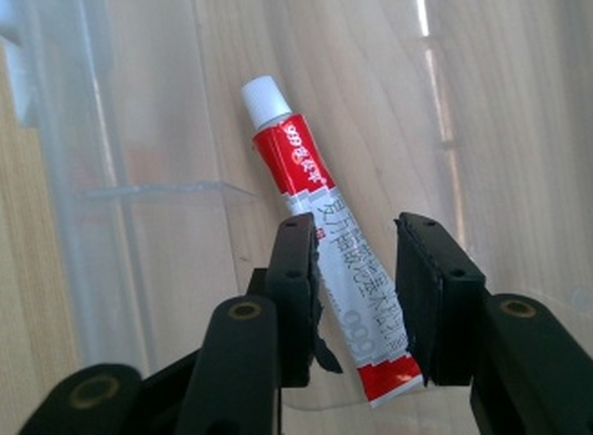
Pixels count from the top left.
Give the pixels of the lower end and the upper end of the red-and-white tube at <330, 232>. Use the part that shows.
<406, 391> and <257, 78>
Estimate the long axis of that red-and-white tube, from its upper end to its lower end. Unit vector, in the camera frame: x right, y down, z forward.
x=0.43, y=0.90, z=0.10
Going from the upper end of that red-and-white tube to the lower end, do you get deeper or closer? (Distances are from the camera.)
Deeper
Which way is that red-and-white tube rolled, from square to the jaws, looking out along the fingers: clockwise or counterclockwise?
Counterclockwise
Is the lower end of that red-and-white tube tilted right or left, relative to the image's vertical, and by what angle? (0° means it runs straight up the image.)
25 deg right
